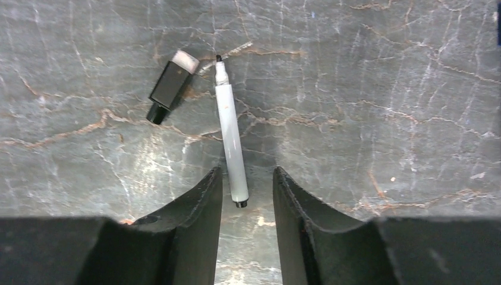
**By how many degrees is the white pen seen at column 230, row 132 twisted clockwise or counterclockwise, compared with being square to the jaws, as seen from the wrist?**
Counterclockwise by 10 deg.

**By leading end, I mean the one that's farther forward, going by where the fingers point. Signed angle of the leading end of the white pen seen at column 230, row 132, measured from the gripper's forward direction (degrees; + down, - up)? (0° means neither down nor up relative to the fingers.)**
-51

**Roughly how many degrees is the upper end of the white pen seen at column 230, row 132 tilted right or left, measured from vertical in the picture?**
Left by 9 deg.

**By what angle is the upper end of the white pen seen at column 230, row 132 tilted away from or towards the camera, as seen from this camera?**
Towards by 10 deg.

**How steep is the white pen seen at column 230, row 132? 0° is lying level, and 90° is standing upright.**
0 deg.

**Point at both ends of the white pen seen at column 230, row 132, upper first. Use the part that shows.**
column 218, row 55 and column 242, row 207

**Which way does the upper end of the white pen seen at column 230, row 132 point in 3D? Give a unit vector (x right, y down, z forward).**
x=-0.14, y=-0.97, z=-0.21

